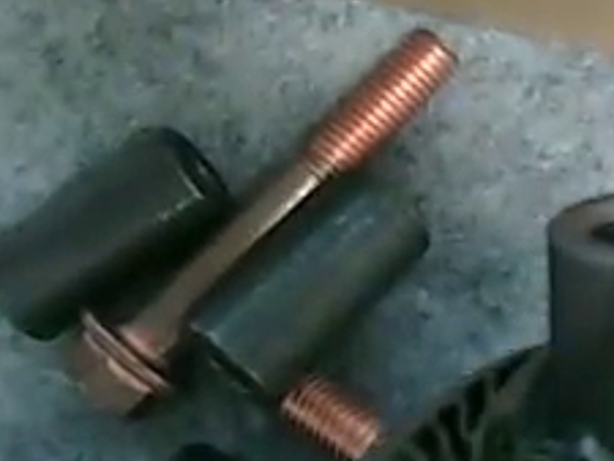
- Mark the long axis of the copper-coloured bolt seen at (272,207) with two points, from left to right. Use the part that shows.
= (82,392) and (442,41)
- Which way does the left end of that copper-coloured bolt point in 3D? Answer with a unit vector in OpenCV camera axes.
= [-0.69, 0.72, -0.06]
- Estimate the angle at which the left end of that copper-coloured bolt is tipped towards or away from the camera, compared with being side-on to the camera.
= Towards the camera by 3°
